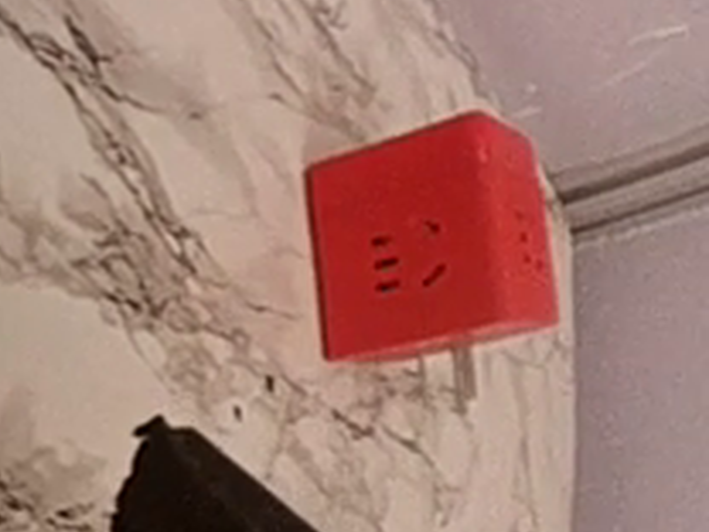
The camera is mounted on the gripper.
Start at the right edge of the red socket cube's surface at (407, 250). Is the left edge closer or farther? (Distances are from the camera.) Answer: farther
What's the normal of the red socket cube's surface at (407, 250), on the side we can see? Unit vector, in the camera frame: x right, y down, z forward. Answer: (-0.41, -0.06, -0.91)
